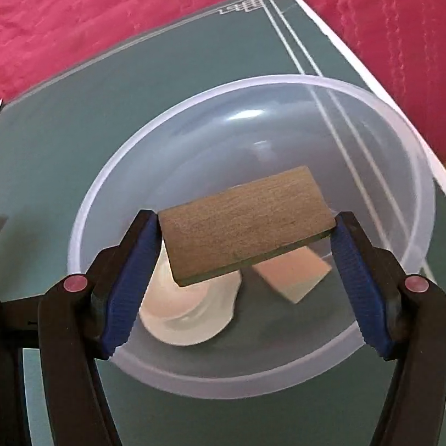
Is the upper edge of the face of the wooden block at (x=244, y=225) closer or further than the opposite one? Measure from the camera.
further

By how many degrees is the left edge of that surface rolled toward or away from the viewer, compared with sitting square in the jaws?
3° away

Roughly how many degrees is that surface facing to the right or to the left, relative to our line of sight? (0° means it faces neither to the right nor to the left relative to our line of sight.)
3° left

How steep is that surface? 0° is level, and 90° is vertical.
21°

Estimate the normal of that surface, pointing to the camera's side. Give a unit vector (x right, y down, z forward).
(-0.11, -0.34, -0.93)

